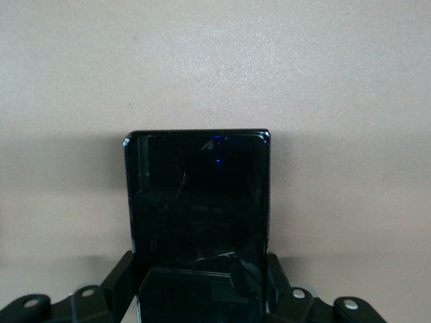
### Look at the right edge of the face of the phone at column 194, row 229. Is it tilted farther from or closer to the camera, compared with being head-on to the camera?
closer

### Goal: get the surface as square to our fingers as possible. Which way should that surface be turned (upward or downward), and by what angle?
turn it 4 degrees up

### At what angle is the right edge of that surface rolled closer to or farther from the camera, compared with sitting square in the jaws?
5 degrees closer

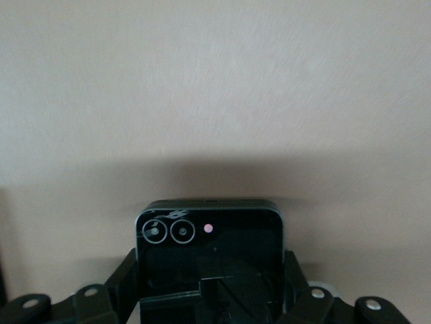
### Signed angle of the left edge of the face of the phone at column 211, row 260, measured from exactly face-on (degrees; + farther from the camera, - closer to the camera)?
4

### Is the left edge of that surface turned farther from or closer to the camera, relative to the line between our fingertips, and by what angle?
0 degrees

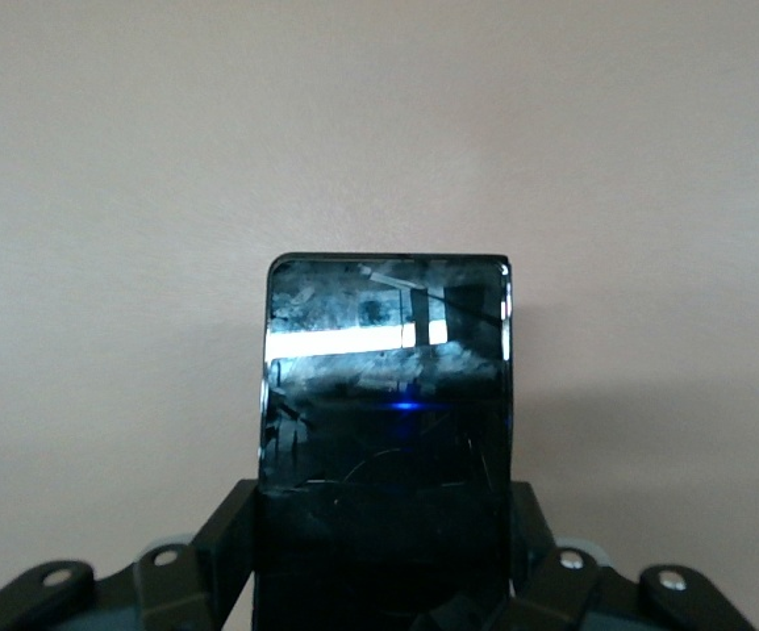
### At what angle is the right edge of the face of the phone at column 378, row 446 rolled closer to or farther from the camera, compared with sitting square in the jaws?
0 degrees

